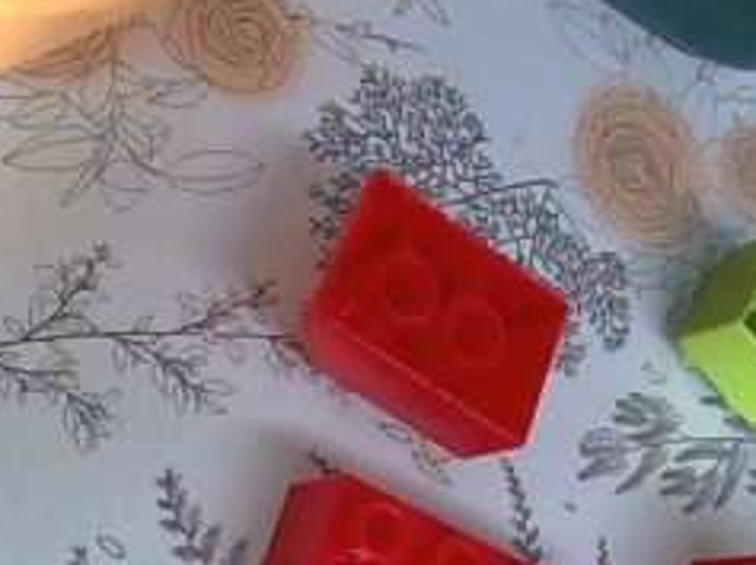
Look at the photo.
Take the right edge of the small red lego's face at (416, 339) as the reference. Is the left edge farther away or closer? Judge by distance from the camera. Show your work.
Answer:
Normal (right, down, forward): x=0.49, y=-0.24, z=-0.84
Result: Closer.
